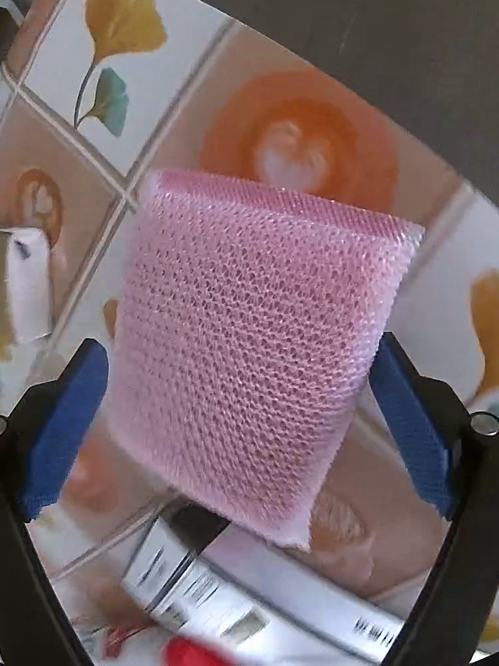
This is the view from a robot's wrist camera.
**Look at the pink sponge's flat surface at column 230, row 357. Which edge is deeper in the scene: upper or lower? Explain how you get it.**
Normal (right, down, forward): [-0.39, 0.21, -0.90]
Result: Lower.

